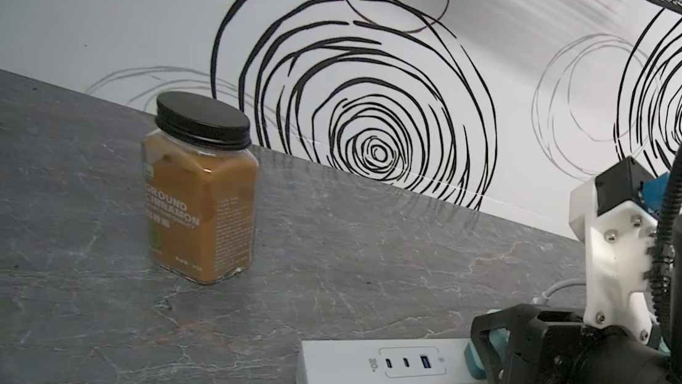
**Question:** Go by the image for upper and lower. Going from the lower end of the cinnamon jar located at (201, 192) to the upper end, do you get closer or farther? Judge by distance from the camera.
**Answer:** closer

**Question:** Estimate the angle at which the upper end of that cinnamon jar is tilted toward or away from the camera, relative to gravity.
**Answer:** away by 2 degrees

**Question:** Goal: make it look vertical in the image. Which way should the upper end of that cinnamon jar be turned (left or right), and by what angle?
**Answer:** turn it left by 2 degrees

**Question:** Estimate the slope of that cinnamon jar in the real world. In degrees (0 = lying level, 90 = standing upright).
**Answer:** 87 degrees

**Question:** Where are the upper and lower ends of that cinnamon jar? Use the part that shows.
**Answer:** (205, 96) and (198, 284)

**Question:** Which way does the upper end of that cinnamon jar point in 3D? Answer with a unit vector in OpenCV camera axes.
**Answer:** (0.22, -0.90, -0.39)

